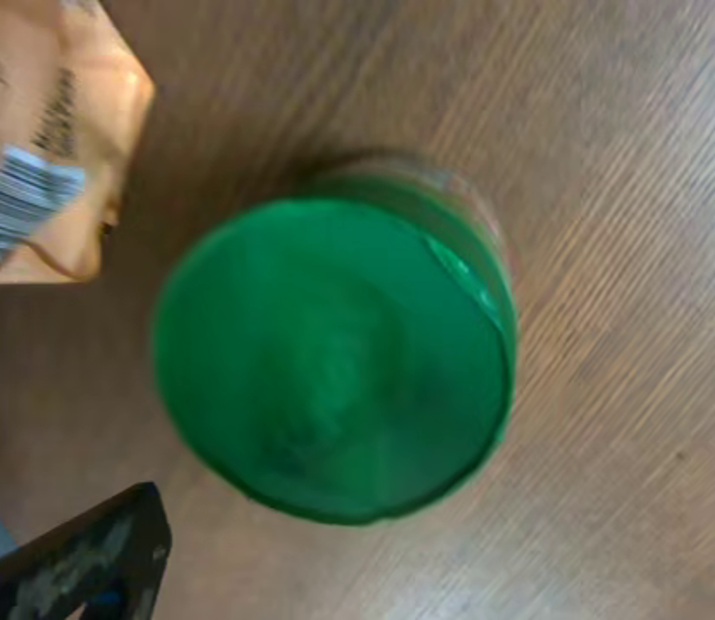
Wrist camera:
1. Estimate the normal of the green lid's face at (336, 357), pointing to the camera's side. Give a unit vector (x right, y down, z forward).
x=-0.23, y=0.33, z=-0.92
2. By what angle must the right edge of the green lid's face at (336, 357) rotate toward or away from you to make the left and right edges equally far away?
turn it away from me by 17°
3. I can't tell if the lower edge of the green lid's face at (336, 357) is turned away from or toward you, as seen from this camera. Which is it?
away from me
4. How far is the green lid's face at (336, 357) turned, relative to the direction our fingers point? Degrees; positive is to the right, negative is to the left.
-3
